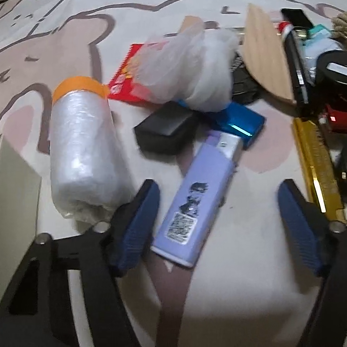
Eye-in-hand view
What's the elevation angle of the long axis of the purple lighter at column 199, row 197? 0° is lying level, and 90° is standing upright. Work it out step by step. Ends: upper column 227, row 131; lower column 171, row 261
Axis, lower to upper (right, down, forward): [0.44, -0.84, 0.33]
Up: [-0.16, -0.39, -0.91]
Result: 2 degrees
